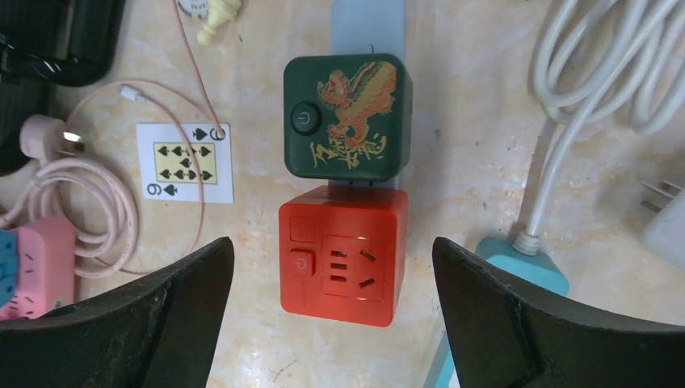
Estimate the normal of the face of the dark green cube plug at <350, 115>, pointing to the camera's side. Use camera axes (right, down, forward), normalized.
x=-0.25, y=0.16, z=-0.96
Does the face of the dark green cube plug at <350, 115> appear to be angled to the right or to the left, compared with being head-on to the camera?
To the left
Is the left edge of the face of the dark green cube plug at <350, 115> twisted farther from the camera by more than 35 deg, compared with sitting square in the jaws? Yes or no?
No
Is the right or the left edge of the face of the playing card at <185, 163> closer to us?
The right edge
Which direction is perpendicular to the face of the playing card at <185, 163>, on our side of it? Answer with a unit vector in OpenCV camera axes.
x=-0.25, y=0.17, z=-0.95
